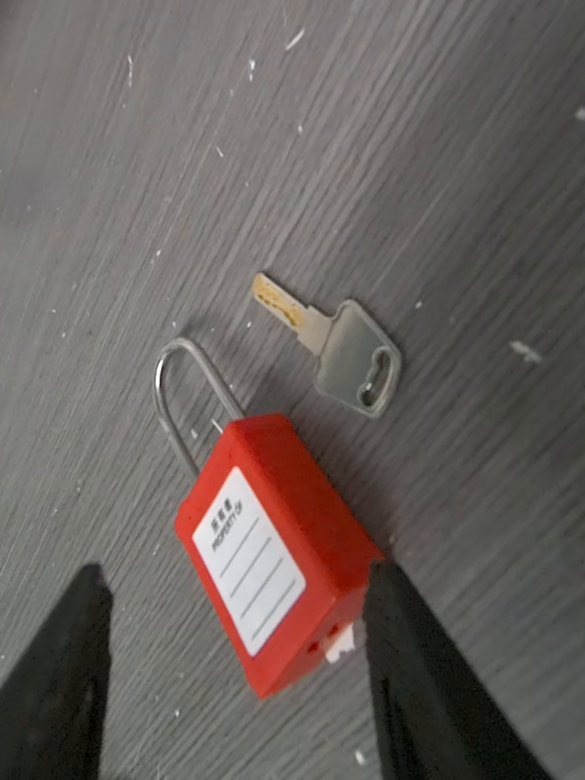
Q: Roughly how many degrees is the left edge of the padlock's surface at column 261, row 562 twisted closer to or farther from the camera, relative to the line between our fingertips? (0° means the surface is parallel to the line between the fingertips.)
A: Farther from the camera by 49 deg
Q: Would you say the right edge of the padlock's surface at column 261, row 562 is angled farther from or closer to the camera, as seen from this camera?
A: Closer to the camera
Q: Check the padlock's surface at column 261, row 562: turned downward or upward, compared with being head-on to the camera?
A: Downward
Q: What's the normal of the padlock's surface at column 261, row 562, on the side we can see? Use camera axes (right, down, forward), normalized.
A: [-0.69, 0.09, -0.72]
